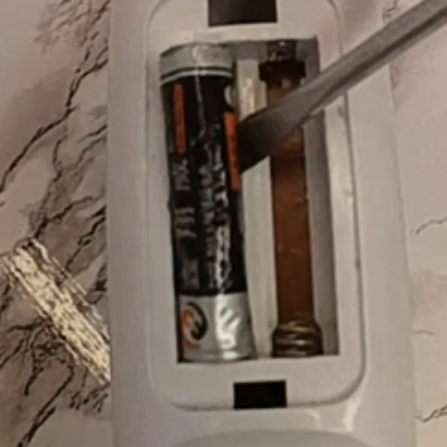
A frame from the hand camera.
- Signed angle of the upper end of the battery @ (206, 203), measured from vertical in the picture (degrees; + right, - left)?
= -4
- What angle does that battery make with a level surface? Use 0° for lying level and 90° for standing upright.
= 13 degrees
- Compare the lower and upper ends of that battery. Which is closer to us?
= Lower
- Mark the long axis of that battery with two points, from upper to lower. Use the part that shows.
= (196, 44) and (218, 362)
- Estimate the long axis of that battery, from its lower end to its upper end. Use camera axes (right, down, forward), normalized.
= (-0.08, -0.99, 0.15)
